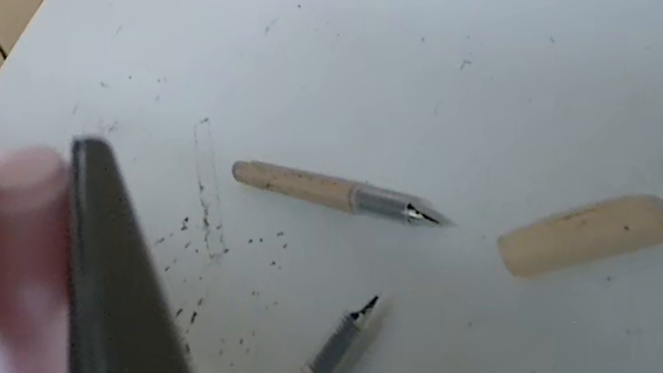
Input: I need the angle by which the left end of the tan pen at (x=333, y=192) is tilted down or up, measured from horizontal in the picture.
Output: 13° up
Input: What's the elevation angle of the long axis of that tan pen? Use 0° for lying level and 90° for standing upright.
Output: 0°
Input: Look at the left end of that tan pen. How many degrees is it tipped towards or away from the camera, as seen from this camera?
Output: 40° away
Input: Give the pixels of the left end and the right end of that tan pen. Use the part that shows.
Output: (x=232, y=169) and (x=443, y=216)
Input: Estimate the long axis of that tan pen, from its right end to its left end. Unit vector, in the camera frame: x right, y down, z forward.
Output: (-0.77, -0.09, 0.63)
